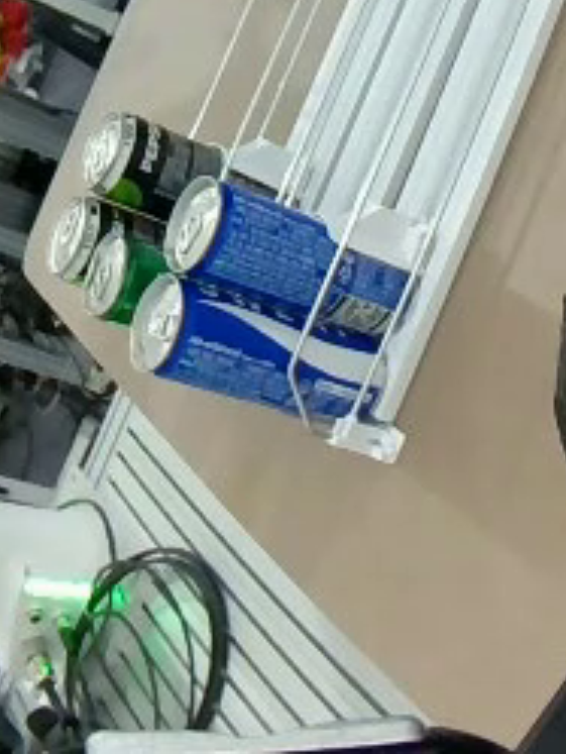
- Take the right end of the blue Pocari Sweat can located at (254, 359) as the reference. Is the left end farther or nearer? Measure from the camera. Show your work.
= Ends: left (132, 317); right (376, 398)
Axis, right to left (right, down, forward): (-0.81, -0.26, -0.52)
Result: Nearer
